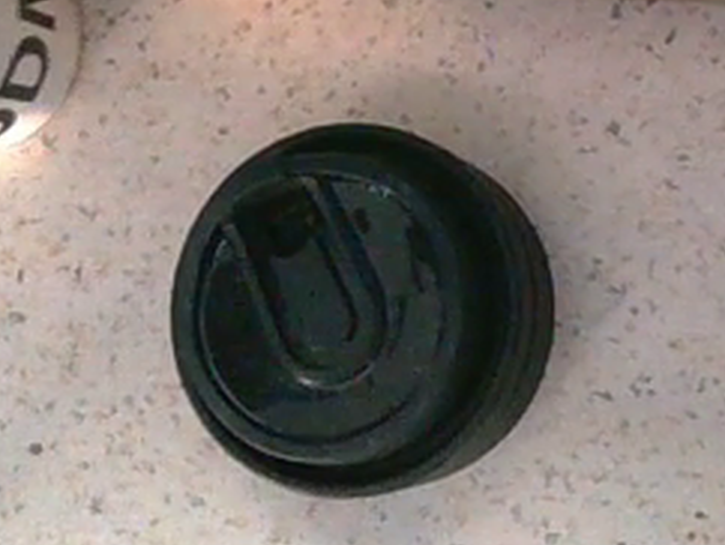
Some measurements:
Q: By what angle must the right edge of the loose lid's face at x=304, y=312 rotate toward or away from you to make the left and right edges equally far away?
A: turn it away from me by 25 deg
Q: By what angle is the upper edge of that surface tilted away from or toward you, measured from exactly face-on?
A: away by 2 deg
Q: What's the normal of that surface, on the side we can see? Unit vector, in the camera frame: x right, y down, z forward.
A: x=-0.38, y=-0.07, z=-0.92
